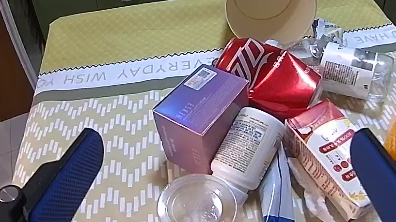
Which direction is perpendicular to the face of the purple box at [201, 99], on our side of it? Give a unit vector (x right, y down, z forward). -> [-0.06, -0.67, -0.74]
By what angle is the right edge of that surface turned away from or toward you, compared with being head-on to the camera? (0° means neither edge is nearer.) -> Toward me by 4 degrees
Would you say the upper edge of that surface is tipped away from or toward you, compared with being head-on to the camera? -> Away from me
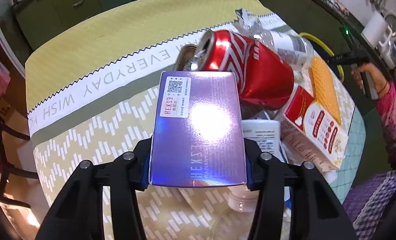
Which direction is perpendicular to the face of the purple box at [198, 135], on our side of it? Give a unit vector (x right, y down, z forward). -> [0.04, -0.38, -0.92]
